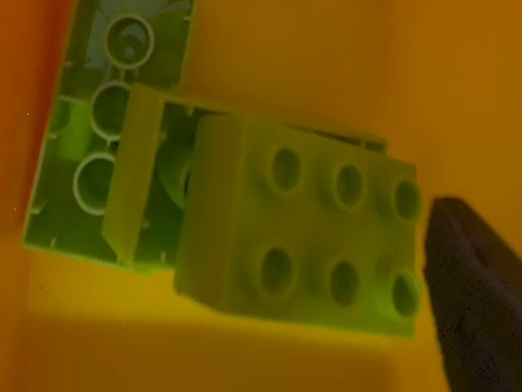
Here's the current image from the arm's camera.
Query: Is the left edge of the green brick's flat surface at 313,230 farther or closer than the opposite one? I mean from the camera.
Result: closer
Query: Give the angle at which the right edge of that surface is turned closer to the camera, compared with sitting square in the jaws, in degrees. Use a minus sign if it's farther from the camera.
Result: -17
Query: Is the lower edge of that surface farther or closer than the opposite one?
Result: farther
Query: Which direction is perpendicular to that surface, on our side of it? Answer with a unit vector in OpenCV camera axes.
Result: x=0.37, y=0.18, z=-0.91
